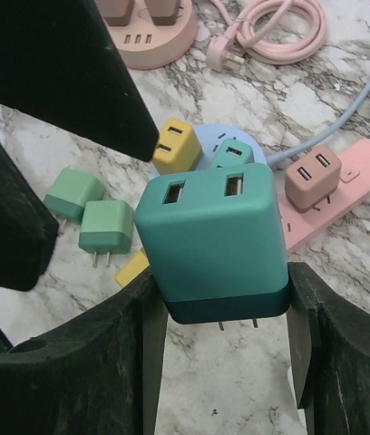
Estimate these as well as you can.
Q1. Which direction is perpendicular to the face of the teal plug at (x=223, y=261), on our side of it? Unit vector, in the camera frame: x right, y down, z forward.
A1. x=-0.12, y=0.60, z=-0.79

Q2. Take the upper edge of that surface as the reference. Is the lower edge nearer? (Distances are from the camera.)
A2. No

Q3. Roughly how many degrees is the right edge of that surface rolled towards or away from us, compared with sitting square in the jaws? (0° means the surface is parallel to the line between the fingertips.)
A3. Towards us by 1 degree

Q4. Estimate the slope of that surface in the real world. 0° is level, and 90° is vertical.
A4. 57 degrees

